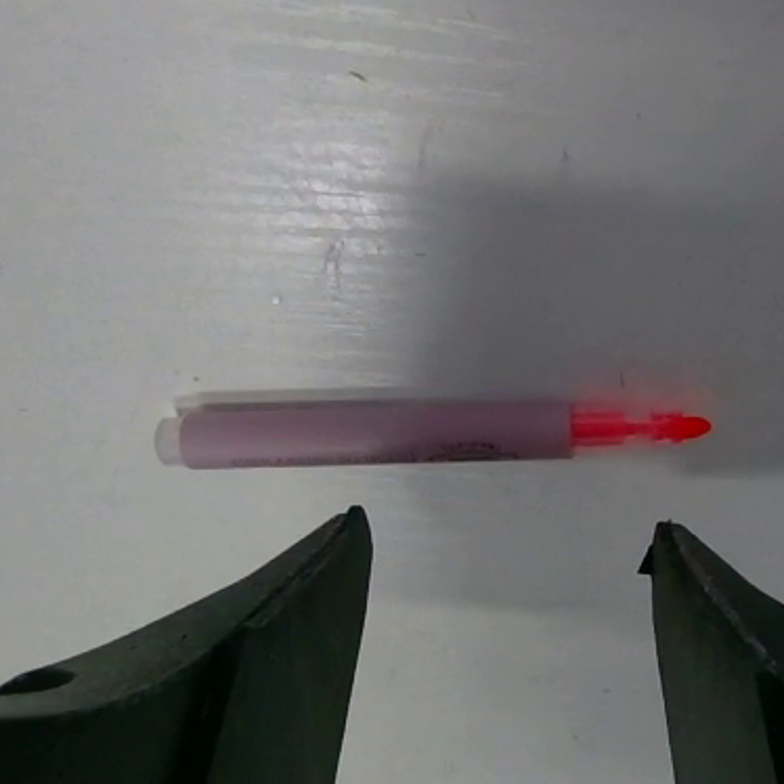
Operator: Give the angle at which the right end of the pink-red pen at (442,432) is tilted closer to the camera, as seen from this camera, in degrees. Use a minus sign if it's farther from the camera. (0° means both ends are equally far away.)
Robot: 13
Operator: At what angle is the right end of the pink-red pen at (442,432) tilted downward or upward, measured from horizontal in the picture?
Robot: 1° upward
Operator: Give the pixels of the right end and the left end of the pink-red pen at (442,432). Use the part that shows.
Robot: (709,426) and (155,438)
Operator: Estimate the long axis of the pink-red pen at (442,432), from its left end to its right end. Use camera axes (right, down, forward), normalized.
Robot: (0.96, -0.03, -0.26)
